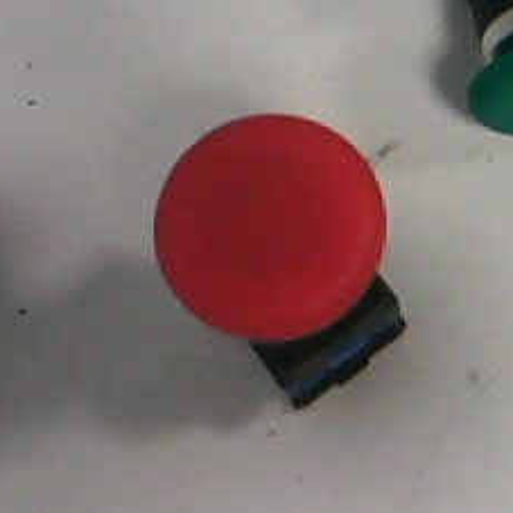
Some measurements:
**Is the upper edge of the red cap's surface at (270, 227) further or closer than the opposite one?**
further

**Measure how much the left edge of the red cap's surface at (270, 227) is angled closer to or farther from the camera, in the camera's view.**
farther from the camera by 6 degrees

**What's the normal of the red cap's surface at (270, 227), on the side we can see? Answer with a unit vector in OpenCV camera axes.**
[-0.12, -0.22, -0.97]

